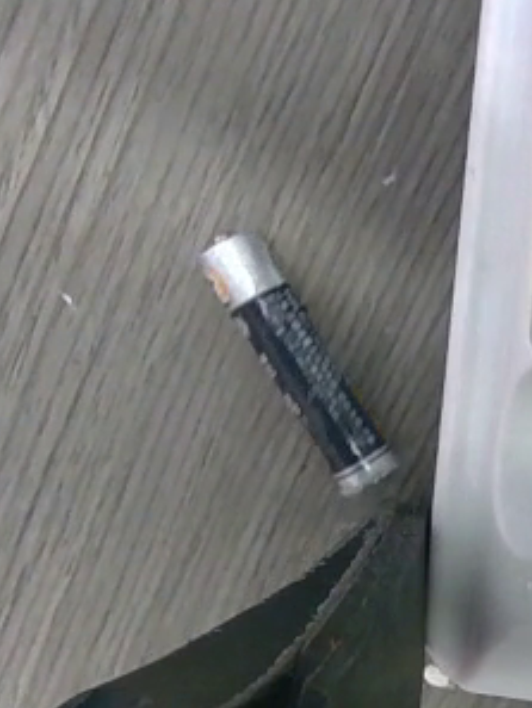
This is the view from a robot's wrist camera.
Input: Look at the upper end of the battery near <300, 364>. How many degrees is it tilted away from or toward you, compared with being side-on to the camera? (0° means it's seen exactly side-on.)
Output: 2 deg away from me
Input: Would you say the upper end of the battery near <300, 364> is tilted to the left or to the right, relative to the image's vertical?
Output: to the left
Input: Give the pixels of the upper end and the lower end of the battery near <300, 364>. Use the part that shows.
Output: <221, 237> and <375, 483>
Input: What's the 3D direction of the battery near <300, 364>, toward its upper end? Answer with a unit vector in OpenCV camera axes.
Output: (-0.51, -0.86, 0.06)
